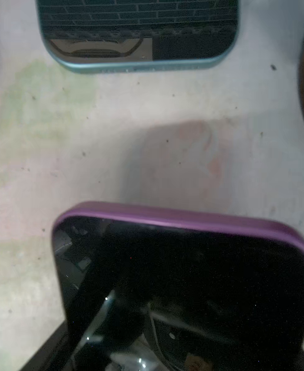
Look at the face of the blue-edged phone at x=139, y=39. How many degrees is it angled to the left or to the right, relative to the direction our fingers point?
To the right by 3°.

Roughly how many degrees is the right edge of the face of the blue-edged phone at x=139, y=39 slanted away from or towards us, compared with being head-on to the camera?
Towards us by 3°.

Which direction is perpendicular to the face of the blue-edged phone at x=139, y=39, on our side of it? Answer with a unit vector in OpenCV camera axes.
(0.00, 0.19, -0.98)

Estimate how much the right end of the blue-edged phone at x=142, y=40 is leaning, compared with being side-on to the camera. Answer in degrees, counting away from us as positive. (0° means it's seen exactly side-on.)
-1

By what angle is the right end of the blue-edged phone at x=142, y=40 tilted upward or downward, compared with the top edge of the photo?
Upward by 1°.

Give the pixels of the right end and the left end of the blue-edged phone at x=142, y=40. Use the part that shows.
x=236, y=38 and x=43, y=42

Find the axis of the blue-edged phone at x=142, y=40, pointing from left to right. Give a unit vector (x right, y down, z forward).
(1.00, -0.05, -0.01)

